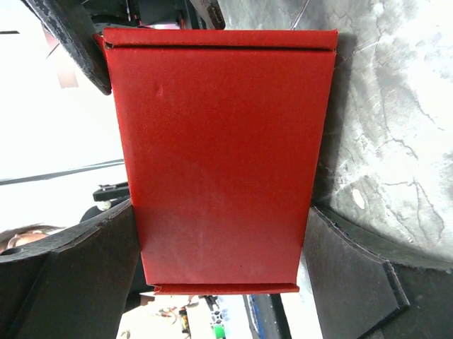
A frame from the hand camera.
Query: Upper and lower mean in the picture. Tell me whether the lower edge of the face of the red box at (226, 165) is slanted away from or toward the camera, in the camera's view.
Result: Away
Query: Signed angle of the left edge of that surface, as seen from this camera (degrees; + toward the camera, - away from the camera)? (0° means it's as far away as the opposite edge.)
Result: 0
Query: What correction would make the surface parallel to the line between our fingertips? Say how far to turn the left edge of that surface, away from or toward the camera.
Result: Turn it 2° away from the camera
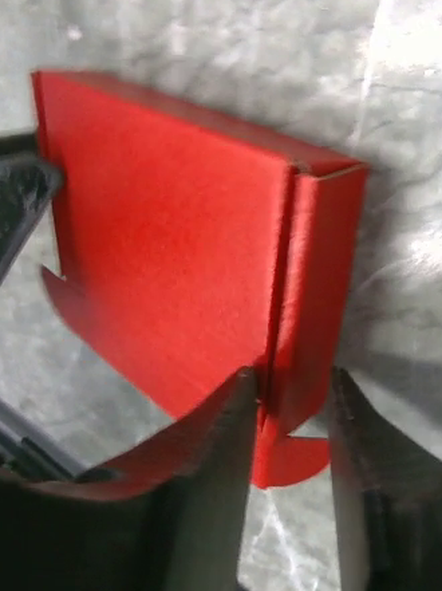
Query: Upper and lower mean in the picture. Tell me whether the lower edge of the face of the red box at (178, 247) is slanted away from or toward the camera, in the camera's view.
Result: Away
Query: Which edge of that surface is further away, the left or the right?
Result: Left
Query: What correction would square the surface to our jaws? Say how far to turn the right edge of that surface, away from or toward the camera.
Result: Turn it 41° away from the camera
